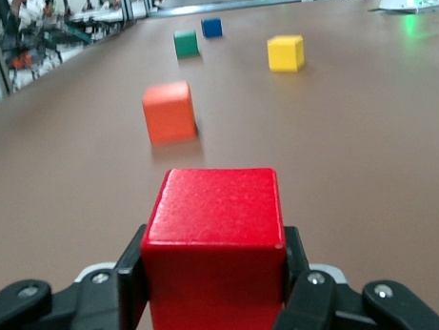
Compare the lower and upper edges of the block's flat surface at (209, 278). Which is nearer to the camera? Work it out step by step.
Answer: Normal (right, down, forward): x=-0.11, y=0.47, z=-0.87
Result: Upper.
